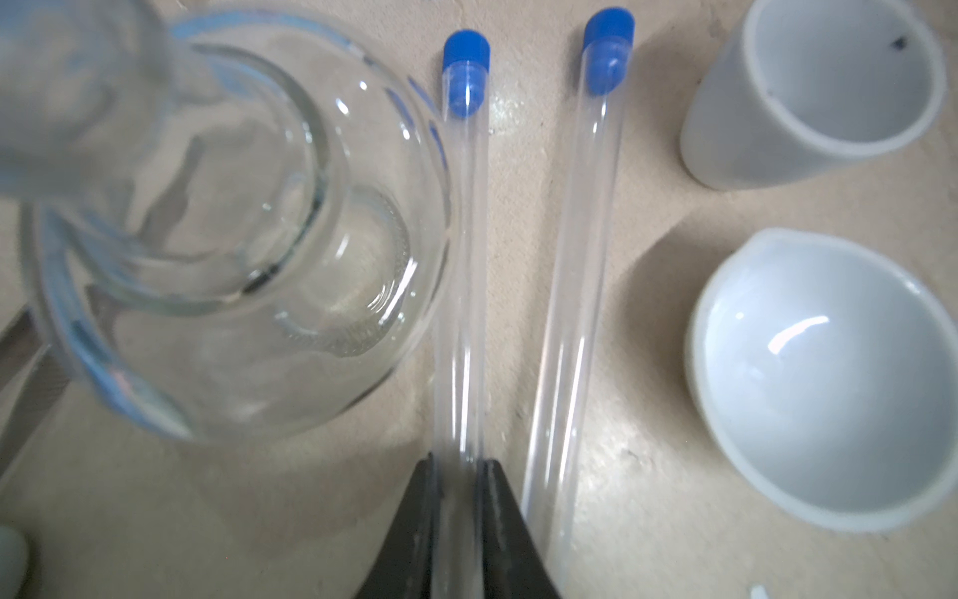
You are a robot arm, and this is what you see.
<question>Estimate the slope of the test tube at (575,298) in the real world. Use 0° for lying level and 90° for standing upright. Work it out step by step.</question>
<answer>Ends: lower (535,577); upper (614,7)
Axis, upper to lower (right, down, forward): x=-0.18, y=0.98, z=-0.10
Up: x=0.05, y=-0.12, z=-0.99
Result: 2°.</answer>
